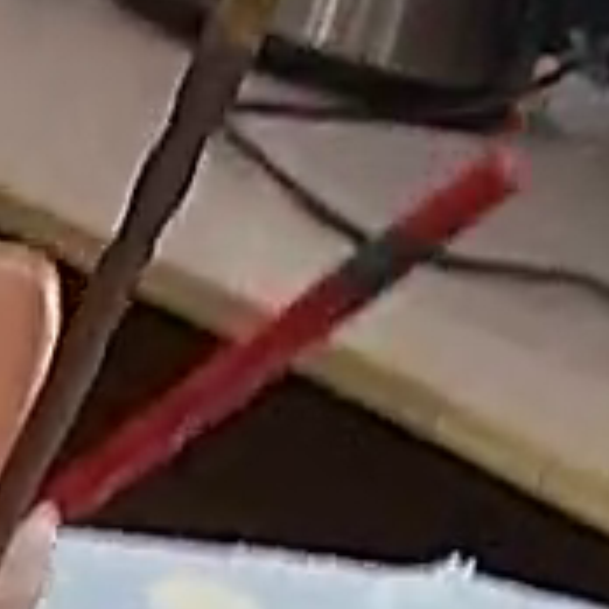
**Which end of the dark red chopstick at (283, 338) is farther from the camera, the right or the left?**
Left

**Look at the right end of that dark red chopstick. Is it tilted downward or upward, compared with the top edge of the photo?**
Up

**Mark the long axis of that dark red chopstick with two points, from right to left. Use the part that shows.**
(515, 159) and (50, 517)

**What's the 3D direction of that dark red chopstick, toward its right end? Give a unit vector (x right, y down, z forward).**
x=0.75, y=-0.59, z=-0.30

